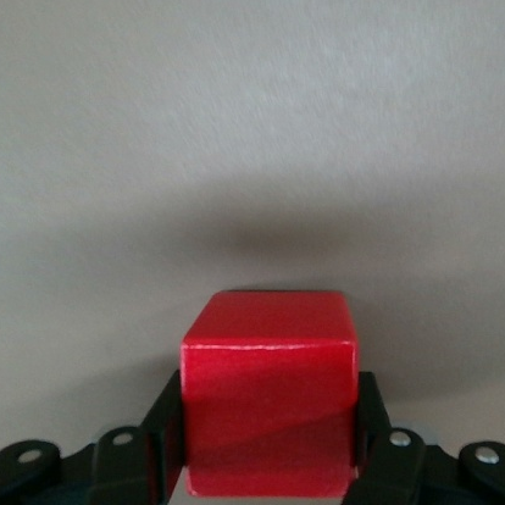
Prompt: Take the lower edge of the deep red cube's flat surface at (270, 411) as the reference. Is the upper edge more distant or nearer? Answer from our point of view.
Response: Nearer.

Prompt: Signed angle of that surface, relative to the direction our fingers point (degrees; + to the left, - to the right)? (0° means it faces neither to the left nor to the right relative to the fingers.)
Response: -1

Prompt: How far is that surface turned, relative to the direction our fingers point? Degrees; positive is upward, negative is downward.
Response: 0

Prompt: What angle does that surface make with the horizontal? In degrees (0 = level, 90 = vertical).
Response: 1°.

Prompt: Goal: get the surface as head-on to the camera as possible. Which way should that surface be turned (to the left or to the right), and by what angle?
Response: Turn it to the right by 4°.

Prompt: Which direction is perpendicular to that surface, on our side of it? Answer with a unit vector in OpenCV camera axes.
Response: [-0.10, 0.17, -0.98]

